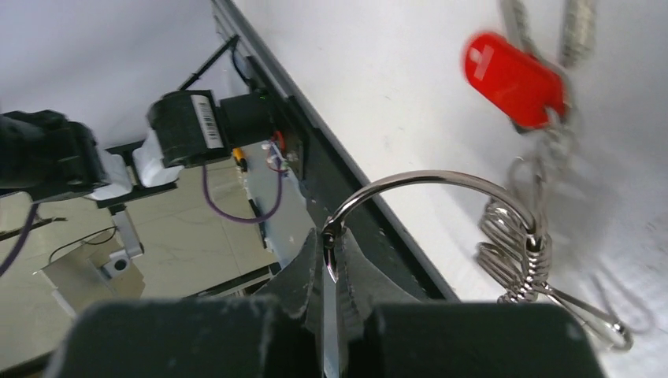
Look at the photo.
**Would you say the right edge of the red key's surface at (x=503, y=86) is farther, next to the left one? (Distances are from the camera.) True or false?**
False.

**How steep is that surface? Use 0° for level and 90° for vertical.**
5 degrees.

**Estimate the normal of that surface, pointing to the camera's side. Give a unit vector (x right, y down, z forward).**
x=-0.87, y=0.24, z=-0.43

